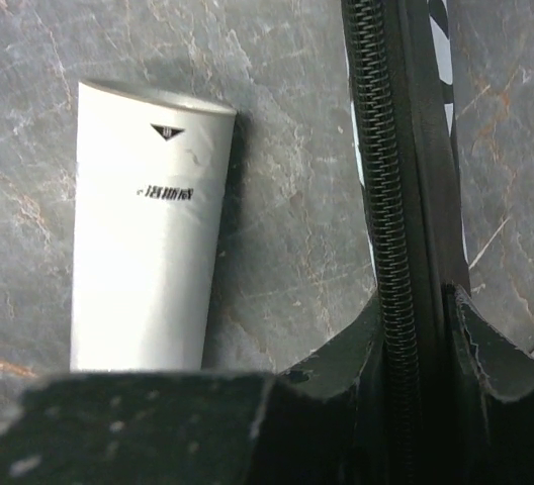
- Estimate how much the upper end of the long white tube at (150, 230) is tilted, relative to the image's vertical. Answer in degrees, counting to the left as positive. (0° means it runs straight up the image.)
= -8
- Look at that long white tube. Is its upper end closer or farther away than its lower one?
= Closer
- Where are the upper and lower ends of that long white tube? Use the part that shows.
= (169, 91) and (131, 372)
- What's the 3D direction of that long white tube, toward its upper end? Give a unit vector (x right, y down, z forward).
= [0.19, -0.90, -0.40]
